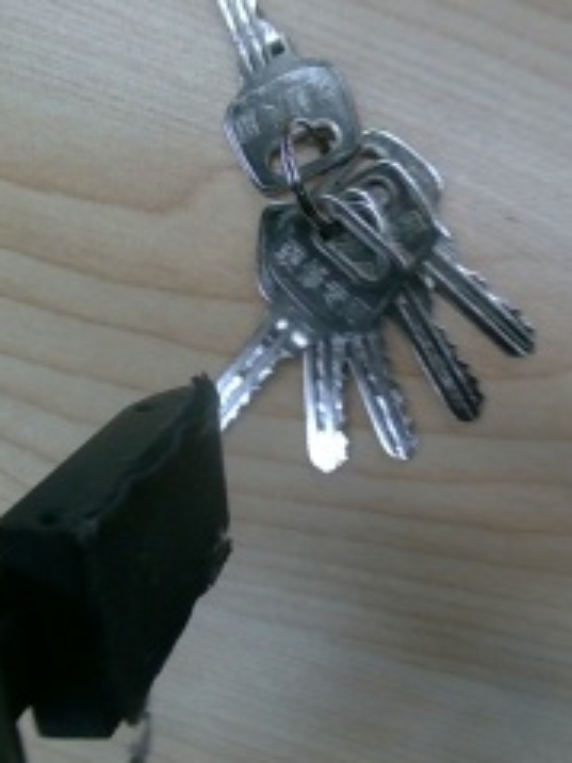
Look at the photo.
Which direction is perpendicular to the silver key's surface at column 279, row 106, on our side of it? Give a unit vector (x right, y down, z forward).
x=-0.22, y=0.08, z=-0.97
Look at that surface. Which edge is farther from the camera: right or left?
The left edge
